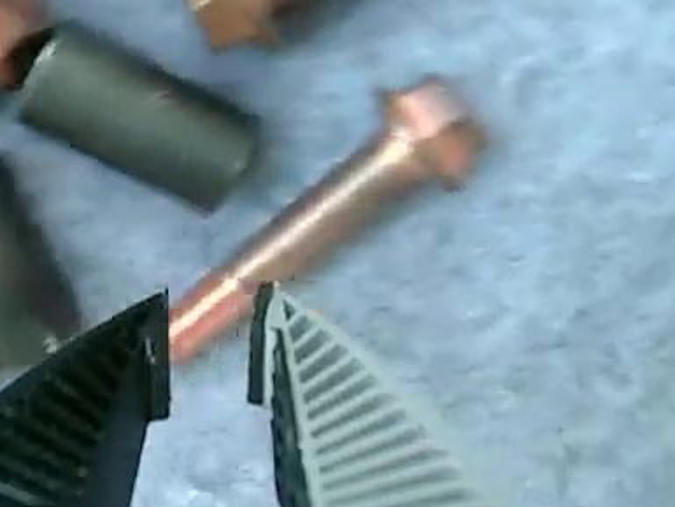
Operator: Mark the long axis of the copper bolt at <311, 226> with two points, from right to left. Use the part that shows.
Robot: <465, 104> and <162, 344>
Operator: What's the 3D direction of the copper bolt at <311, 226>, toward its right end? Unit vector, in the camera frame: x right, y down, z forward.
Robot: (0.76, -0.58, -0.29)
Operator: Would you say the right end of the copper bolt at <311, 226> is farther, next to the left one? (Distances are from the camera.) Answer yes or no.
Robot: No.
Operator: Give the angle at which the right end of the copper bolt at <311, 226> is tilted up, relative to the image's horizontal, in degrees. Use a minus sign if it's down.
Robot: 38
